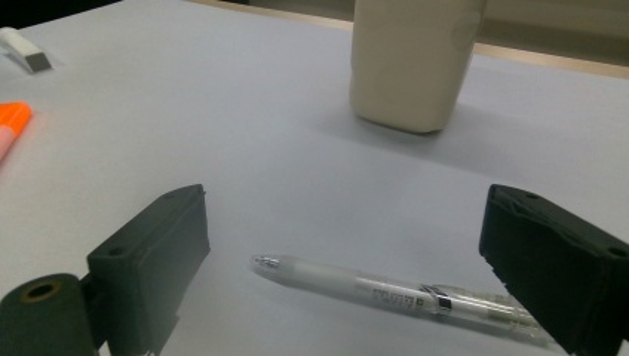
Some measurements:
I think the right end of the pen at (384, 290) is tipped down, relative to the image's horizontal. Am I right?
Yes
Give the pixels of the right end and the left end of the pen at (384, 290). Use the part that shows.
(550, 323) and (250, 264)
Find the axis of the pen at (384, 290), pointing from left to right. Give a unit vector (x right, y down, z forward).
(0.97, 0.14, -0.18)
